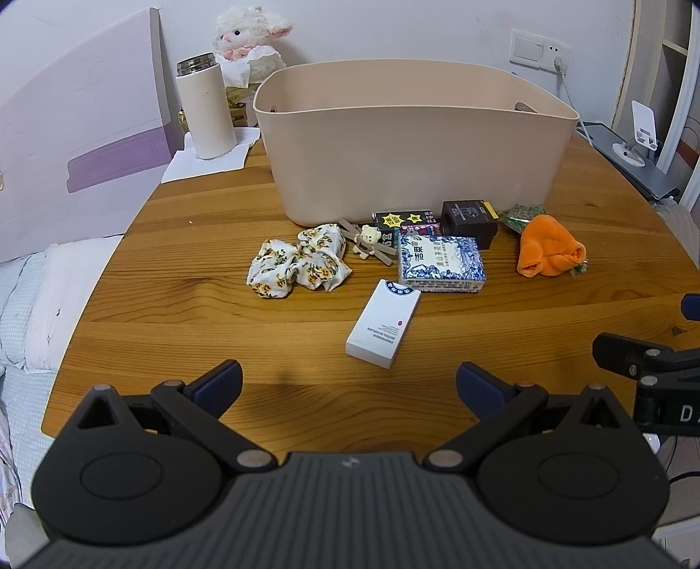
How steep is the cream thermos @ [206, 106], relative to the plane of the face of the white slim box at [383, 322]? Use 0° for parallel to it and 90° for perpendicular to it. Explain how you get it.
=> Ends: lower [219, 156]; upper [195, 56]
Axis, upper to lower (right, down, forward): (0.04, 0.66, 0.75)
Other normal: (-0.01, -0.66, -0.75)
Result: 88°.
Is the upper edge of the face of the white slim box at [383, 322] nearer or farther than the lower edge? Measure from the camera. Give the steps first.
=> Normal (right, down, forward): (-0.01, -0.66, -0.75)
Result: Farther.
